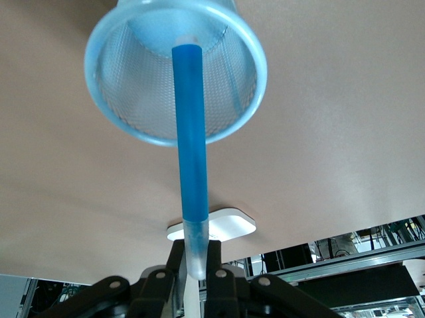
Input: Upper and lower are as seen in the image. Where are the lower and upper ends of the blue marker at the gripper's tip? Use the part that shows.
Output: x=200, y=280 and x=185, y=43
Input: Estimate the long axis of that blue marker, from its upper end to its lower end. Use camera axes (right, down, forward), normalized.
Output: [0.04, 0.96, 0.28]
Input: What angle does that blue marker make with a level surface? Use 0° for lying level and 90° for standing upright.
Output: 37°
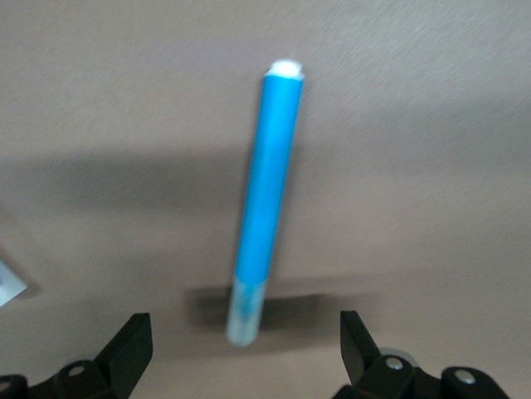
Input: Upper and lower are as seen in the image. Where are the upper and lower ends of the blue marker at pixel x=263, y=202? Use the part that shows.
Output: x=287, y=59 and x=240, y=345
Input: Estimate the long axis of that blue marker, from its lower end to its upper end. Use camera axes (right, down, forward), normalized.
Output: [0.16, -0.95, -0.26]
